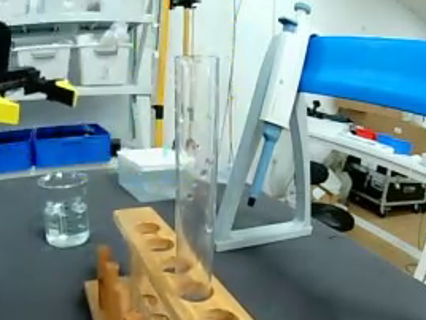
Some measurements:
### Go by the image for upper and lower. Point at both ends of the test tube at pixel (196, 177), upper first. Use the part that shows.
(195, 56) and (194, 300)

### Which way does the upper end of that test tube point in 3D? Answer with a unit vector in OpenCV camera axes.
[0.02, -0.97, -0.23]

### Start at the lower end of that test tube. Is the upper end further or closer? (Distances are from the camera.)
Closer.

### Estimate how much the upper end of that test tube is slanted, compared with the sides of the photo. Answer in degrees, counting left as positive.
0

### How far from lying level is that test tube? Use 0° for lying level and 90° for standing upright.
87°.

